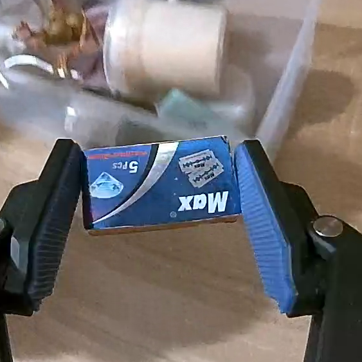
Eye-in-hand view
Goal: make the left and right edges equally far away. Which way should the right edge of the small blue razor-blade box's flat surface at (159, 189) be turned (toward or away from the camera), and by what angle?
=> turn it toward the camera by 1°
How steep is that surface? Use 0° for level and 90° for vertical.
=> 24°
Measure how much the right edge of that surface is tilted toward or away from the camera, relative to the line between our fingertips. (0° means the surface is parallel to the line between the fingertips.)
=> 0°
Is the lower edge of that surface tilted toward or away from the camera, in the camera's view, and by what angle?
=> toward by 13°
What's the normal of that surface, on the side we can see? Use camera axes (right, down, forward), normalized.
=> (0.06, -0.24, -0.97)
